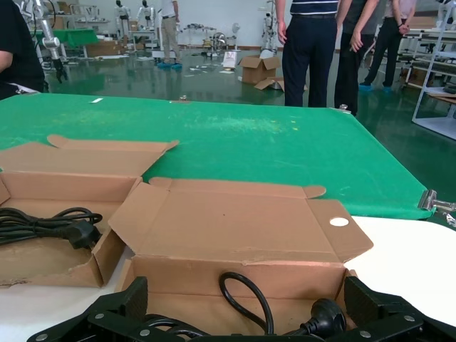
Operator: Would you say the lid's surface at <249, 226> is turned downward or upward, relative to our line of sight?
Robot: up
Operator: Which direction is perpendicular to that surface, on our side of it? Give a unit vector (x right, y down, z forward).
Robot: (0.04, -0.93, -0.37)
